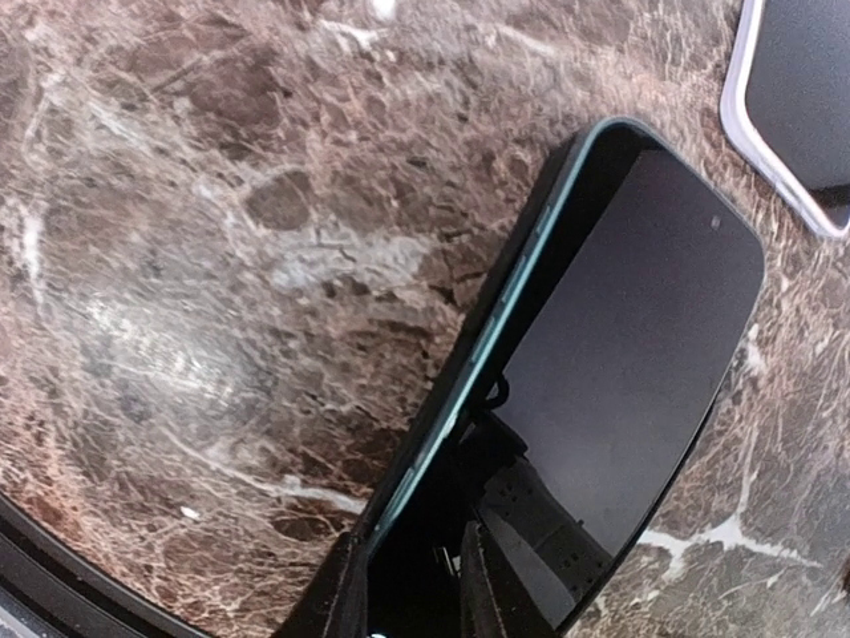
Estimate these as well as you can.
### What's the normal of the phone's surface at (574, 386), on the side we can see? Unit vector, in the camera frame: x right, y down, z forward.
(0.14, 0.13, -0.98)

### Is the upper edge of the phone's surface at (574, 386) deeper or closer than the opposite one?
Closer

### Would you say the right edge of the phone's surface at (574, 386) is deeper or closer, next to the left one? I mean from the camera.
Deeper

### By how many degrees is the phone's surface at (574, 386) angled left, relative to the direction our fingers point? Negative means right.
-8

